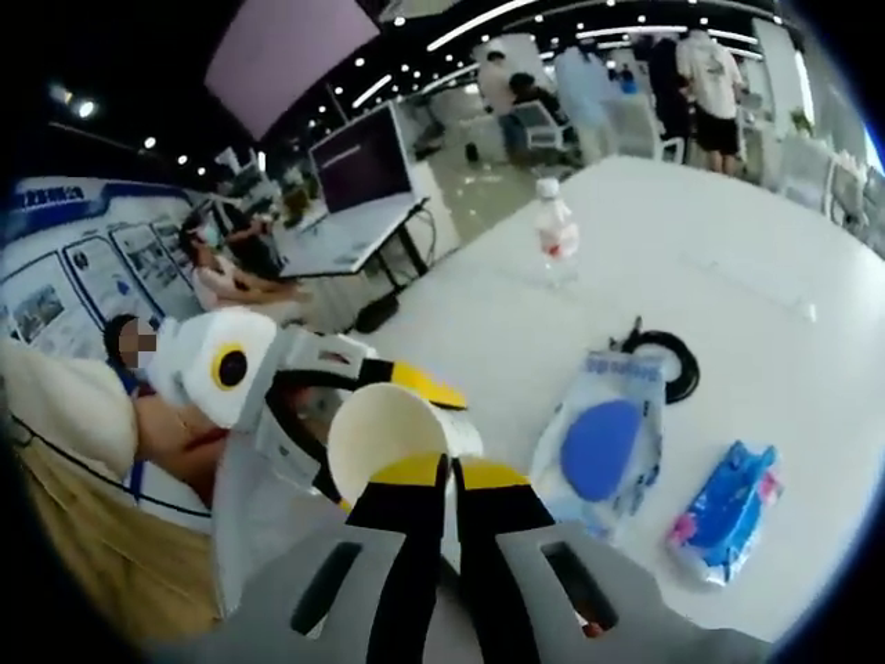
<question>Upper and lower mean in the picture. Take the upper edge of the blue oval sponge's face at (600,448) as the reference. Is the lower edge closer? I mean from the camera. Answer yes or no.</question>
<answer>Yes.</answer>
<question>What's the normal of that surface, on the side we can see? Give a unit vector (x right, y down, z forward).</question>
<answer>x=-0.39, y=-0.63, z=-0.67</answer>
